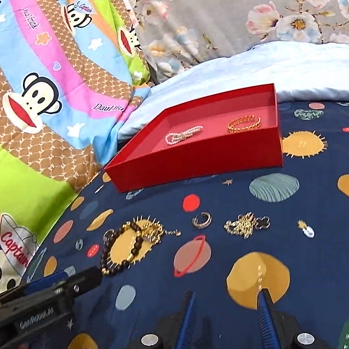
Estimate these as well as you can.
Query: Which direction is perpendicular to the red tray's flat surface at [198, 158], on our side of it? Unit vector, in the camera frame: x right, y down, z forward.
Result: x=-0.31, y=0.60, z=-0.73
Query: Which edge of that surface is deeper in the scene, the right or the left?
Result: The left edge.
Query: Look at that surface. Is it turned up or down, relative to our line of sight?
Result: Down.
